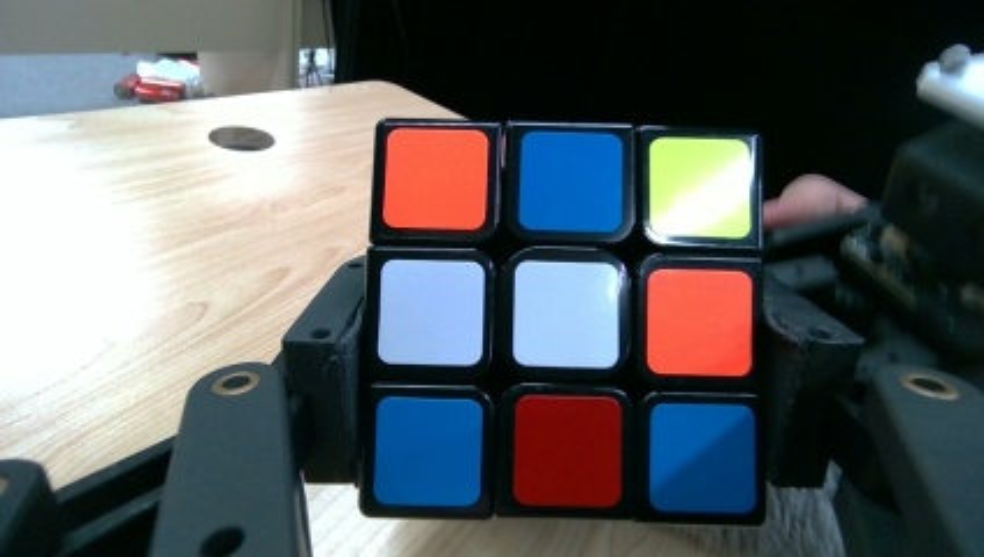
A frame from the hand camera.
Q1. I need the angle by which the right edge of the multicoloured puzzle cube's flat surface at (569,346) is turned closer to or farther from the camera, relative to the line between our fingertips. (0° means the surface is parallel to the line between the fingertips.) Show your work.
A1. Normal (right, down, forward): [-0.03, -0.10, -0.99]
Line between the fingertips: [1.00, 0.01, 0.00]
Result: 2 degrees closer

